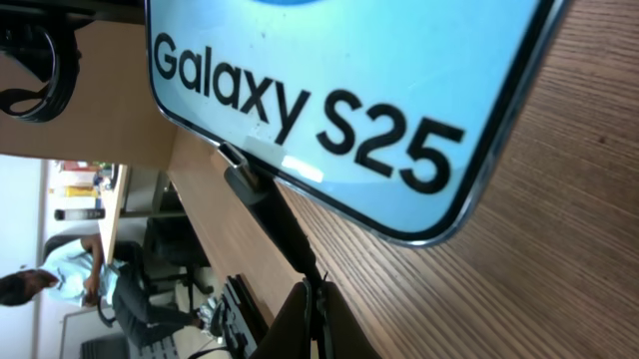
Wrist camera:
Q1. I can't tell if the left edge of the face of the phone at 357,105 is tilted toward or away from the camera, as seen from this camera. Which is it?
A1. Away

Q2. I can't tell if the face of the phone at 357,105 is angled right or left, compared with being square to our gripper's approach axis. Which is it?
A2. Left

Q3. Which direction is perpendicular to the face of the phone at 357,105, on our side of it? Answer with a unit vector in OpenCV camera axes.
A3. x=-0.61, y=0.23, z=-0.76

